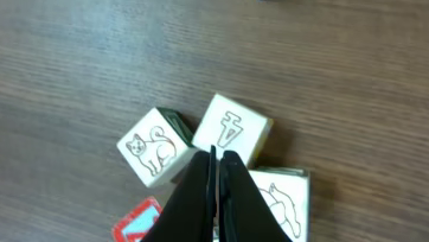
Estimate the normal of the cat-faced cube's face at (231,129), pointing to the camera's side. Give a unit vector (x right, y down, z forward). [-0.25, -0.01, -0.97]
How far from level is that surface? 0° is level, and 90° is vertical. 0°.
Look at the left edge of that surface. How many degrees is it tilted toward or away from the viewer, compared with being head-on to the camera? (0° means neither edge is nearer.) Away by 12°.
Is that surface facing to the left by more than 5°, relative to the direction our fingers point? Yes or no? Yes.
